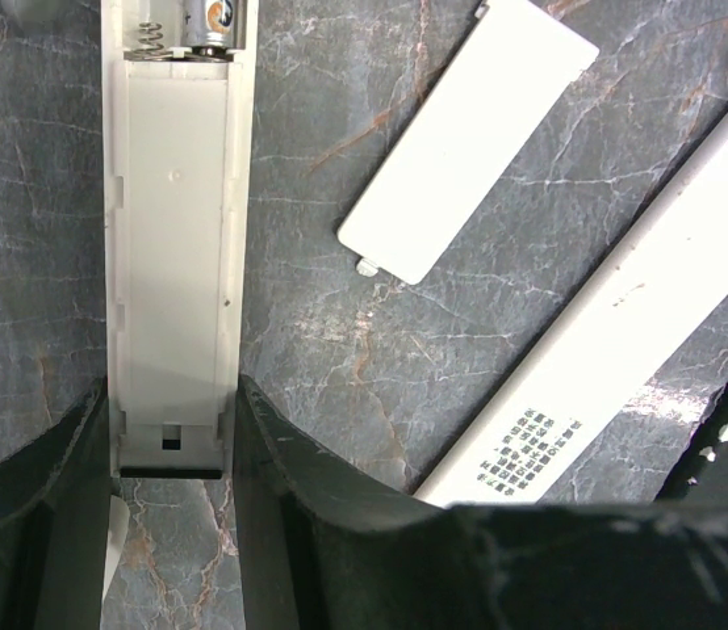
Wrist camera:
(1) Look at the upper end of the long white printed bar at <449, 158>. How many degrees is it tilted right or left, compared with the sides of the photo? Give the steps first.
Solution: Ends: upper <553, 13>; lower <365, 275>
Result: right by 36°
